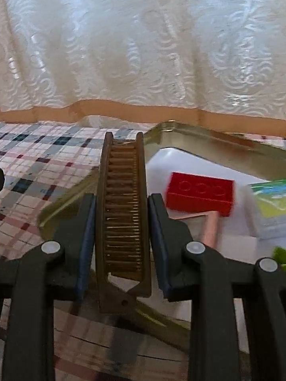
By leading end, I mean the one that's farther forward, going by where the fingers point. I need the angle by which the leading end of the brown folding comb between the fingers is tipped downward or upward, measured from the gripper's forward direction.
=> Up by 32 degrees.
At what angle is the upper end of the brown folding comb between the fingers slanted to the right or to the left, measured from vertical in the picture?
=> Left by 1 degree.
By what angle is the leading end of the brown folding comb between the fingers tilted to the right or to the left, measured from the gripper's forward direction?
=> 0 degrees.
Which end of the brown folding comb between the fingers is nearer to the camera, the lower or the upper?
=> Lower.
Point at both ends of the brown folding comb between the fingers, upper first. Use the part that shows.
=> (121, 132) and (123, 315)
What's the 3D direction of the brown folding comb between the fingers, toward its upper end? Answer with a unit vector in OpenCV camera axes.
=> [-0.06, -0.86, 0.50]
